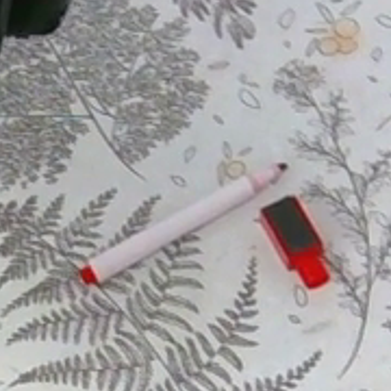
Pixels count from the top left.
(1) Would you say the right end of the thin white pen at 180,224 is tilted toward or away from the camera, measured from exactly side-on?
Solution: Away
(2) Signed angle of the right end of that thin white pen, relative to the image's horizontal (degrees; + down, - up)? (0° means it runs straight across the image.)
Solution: -29
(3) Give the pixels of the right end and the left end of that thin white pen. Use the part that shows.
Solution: 286,167 and 81,278
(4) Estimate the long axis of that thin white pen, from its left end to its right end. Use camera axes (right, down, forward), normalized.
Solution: x=0.86, y=-0.47, z=0.22
